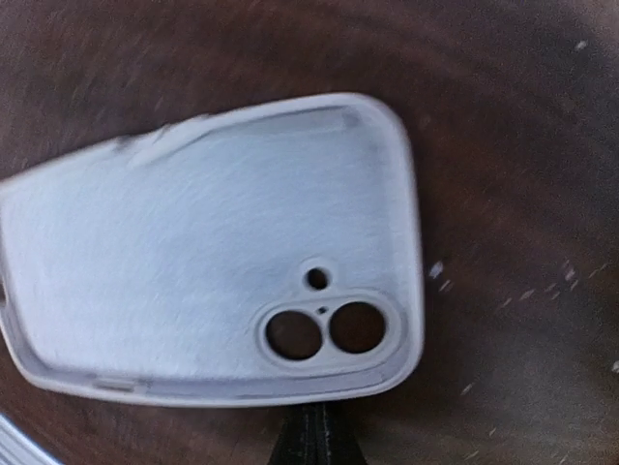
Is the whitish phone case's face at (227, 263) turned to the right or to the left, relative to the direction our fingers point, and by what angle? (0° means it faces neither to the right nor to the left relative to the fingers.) To the left by 1 degree.
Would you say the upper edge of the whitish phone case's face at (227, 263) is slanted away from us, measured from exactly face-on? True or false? False.
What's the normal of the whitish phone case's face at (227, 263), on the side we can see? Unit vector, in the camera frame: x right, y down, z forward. [-0.04, 0.15, -0.99]
